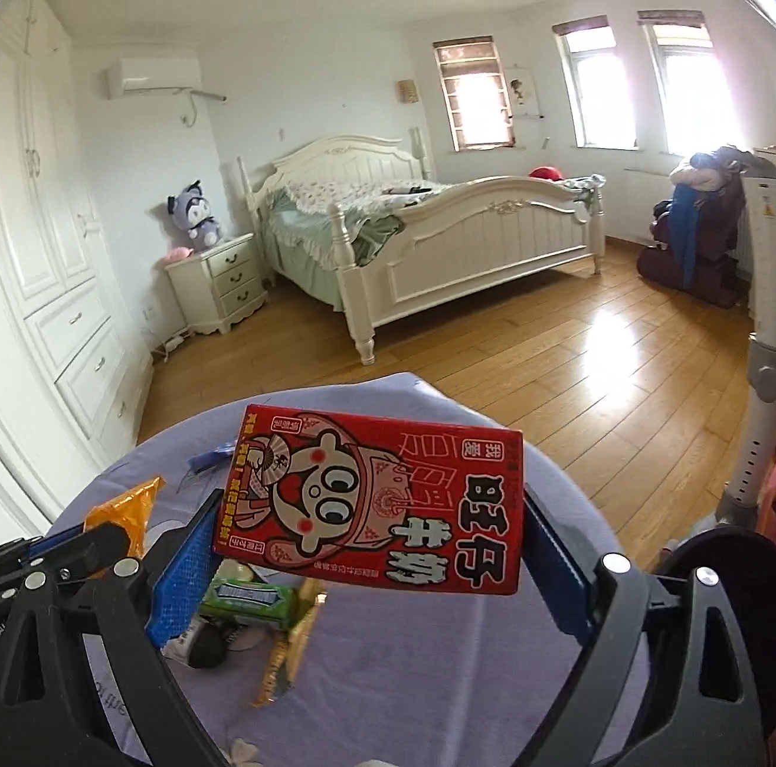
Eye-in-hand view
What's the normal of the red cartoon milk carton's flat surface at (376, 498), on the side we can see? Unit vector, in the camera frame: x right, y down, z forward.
[-0.03, -0.47, -0.88]
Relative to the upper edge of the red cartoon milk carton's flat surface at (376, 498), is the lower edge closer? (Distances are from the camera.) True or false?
true
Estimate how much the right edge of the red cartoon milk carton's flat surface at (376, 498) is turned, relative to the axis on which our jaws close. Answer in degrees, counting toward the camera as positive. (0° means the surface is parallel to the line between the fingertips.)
4
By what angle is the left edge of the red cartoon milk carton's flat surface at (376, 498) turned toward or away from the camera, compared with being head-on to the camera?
away by 3°
